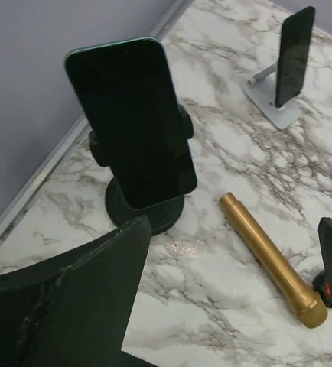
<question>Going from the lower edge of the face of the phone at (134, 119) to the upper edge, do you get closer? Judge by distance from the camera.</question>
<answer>yep</answer>
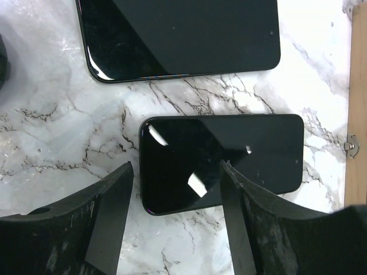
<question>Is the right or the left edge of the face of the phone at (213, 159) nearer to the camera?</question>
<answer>left</answer>
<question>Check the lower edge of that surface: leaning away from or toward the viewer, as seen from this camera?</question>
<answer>away</answer>
